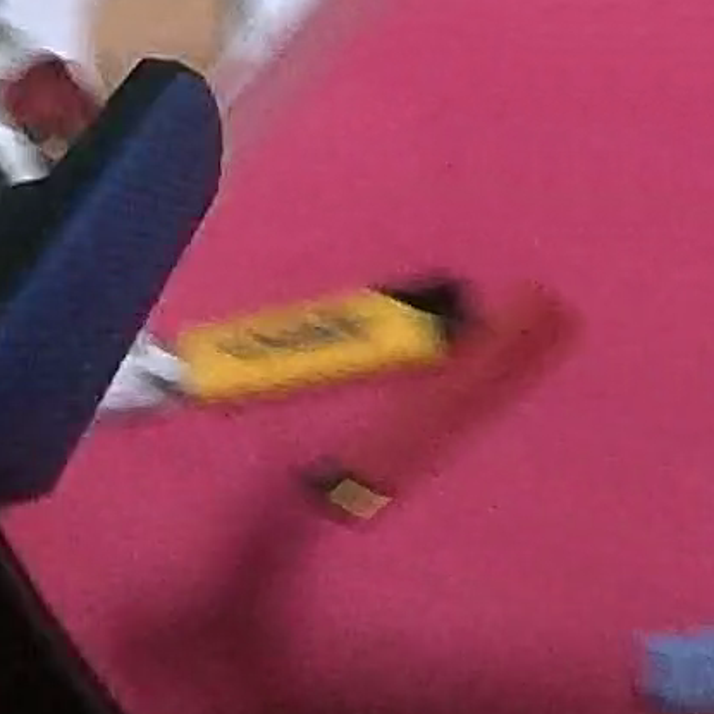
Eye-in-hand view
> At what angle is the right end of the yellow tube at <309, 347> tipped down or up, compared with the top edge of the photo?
Up by 10°
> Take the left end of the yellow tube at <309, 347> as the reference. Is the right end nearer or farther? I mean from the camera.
Nearer
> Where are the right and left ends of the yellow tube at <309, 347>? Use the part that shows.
<446, 319> and <172, 370>
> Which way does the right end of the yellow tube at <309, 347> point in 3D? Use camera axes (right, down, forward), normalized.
x=0.94, y=-0.23, z=-0.23
